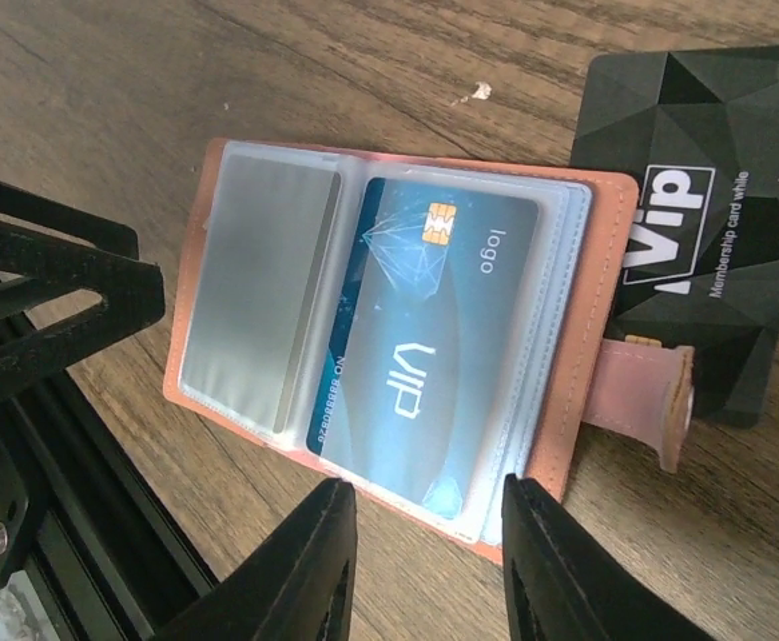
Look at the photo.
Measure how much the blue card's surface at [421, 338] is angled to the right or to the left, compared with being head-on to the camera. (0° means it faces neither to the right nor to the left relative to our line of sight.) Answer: 28 degrees left
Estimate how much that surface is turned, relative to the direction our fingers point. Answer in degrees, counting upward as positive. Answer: 28
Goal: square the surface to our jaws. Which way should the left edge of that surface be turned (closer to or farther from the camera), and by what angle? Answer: turn it 27 degrees closer to the camera
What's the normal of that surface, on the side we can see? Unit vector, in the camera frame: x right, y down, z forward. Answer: x=-0.52, y=-0.05, z=-0.85
